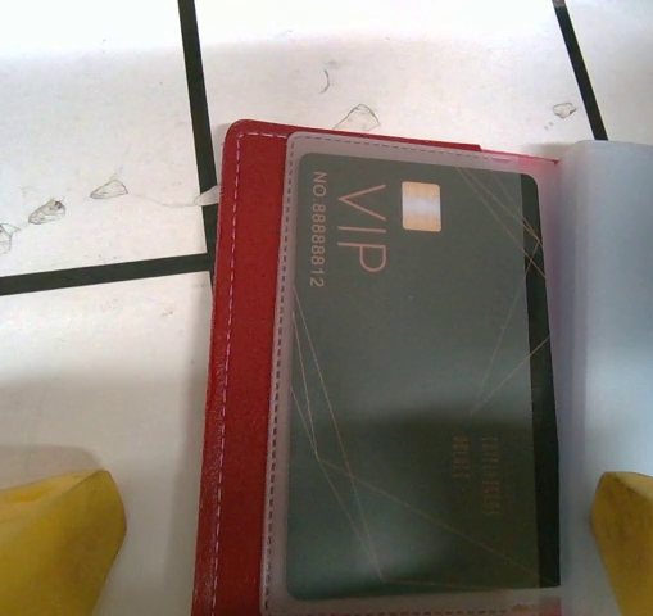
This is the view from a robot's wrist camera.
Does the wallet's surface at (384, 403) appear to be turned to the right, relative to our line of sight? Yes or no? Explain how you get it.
Normal (right, down, forward): [0.10, -0.24, -0.97]
Result: yes
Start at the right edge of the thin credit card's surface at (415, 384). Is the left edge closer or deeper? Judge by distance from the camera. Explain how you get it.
Normal (right, down, forward): [0.11, -0.24, -0.97]
Result: closer
